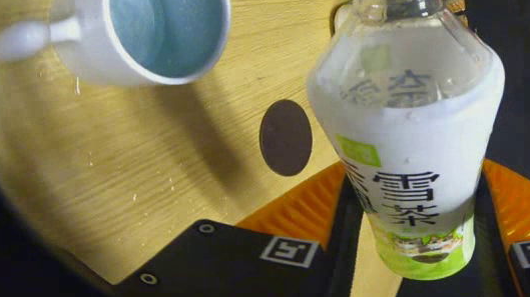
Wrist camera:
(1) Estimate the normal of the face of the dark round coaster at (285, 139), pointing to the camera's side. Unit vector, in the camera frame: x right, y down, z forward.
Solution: x=0.74, y=0.00, z=-0.67
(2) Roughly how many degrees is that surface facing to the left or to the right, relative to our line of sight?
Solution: Right by 51°.
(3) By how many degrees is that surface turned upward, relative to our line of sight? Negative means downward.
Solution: 2
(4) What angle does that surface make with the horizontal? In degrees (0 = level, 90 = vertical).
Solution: 2°.
